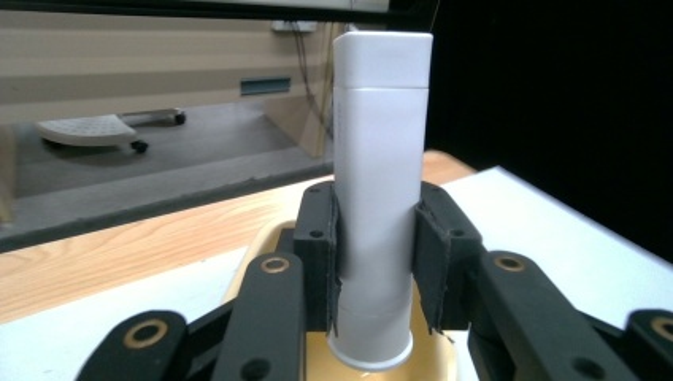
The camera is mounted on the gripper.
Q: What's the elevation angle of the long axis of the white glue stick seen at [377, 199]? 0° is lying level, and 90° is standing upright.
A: 70°
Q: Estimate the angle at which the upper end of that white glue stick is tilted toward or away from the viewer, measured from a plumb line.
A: Away by 19°
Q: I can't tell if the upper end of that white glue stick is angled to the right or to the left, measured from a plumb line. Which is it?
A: Left
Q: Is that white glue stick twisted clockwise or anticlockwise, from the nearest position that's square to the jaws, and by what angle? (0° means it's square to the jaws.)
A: Clockwise by 1°
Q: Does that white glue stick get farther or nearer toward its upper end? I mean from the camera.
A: Nearer
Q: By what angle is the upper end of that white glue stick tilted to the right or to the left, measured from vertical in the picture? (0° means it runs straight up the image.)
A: Right by 2°
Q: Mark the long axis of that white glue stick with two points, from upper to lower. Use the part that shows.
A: [383, 32] and [371, 371]
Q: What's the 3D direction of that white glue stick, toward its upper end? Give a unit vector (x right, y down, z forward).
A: x=0.01, y=-0.98, z=-0.22
